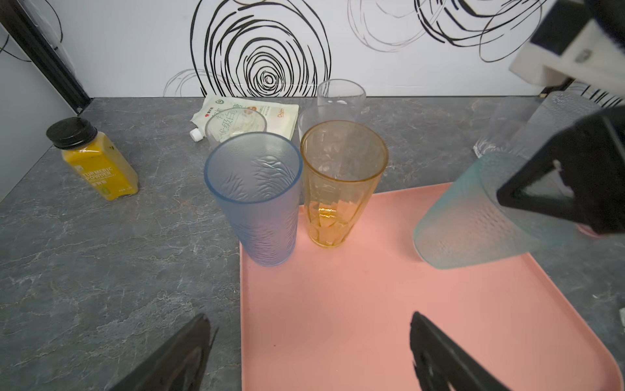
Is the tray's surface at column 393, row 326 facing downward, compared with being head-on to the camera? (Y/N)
N
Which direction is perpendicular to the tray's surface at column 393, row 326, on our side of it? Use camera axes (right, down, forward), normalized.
(0.05, -0.62, -0.79)
